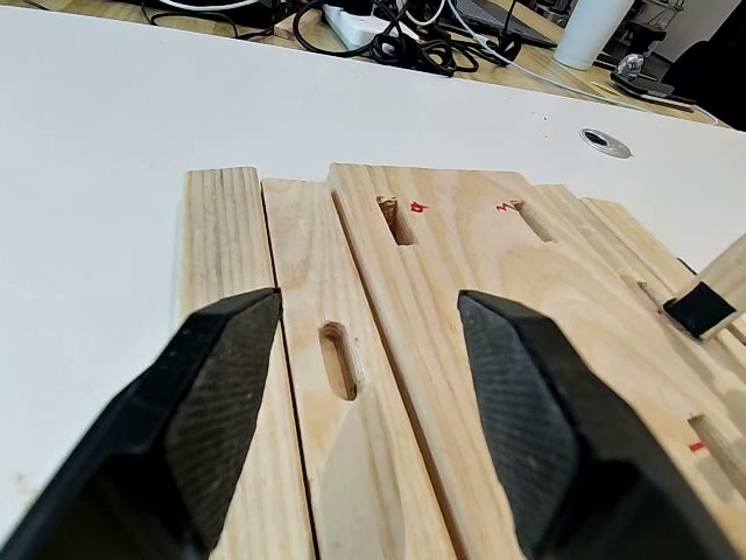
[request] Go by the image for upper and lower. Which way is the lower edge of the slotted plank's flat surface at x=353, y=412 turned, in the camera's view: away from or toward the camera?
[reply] Toward.
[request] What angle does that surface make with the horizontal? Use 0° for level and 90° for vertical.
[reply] 4 deg.
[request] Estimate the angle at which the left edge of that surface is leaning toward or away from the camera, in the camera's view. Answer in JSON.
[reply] {"direction": "toward", "degrees": 8}
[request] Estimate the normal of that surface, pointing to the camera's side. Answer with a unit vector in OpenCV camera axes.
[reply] (0.17, -0.65, -0.74)
